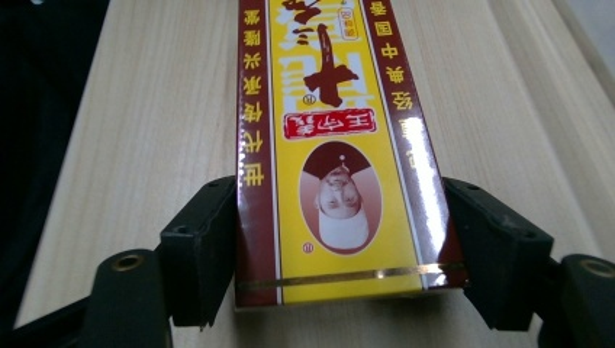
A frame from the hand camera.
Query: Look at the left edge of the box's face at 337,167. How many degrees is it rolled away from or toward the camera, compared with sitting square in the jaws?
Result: 1° away
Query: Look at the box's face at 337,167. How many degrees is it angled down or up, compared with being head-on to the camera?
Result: 23° up
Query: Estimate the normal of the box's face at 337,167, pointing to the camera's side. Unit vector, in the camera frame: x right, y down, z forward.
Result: (-0.01, -0.37, -0.93)
